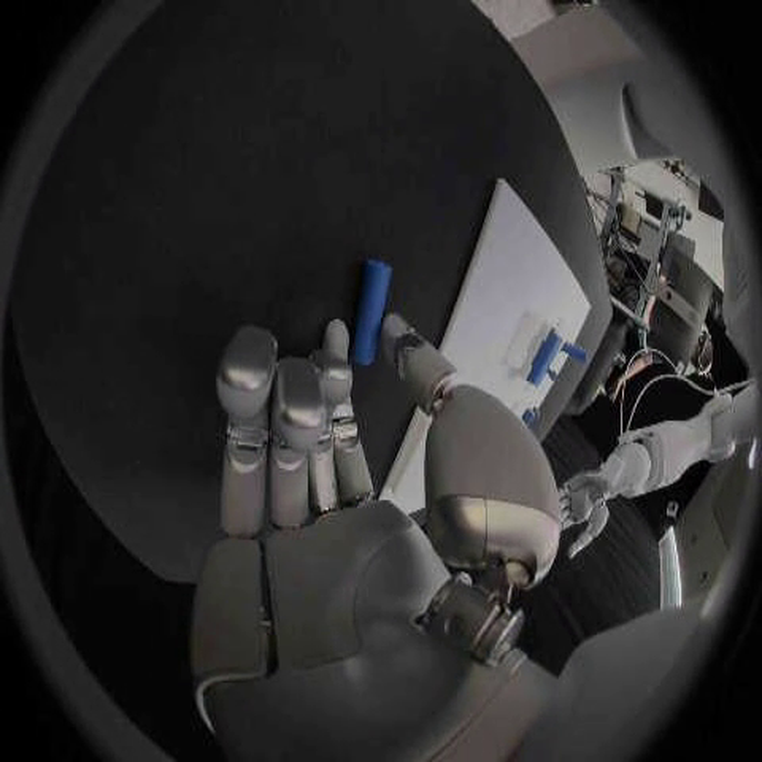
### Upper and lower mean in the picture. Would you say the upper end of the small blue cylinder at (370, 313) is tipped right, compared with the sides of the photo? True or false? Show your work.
Ends: upper (379, 261); lower (361, 365)
Result: true

